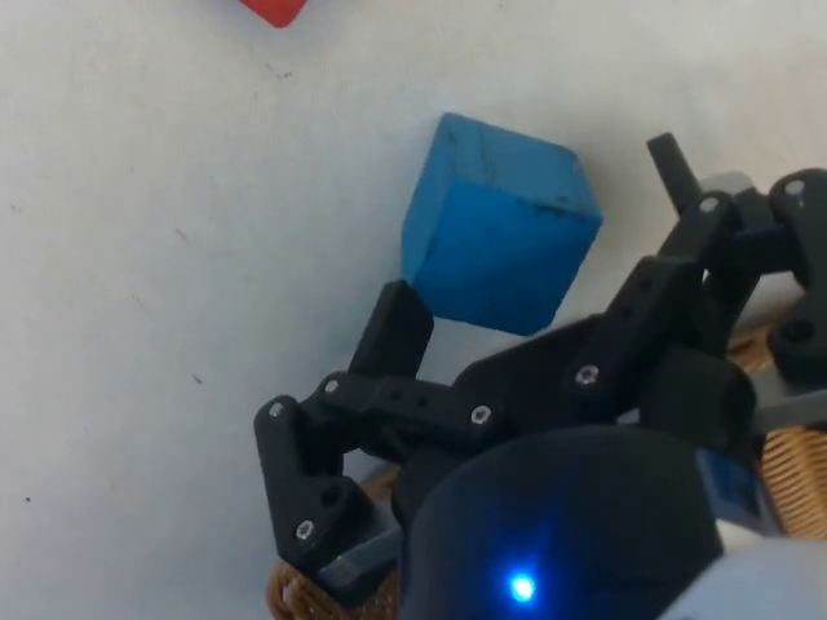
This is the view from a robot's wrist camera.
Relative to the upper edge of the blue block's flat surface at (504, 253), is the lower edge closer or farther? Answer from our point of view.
farther

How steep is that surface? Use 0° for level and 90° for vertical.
1 deg

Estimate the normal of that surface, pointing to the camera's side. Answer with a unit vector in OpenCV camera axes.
[0.02, 0.57, -0.82]

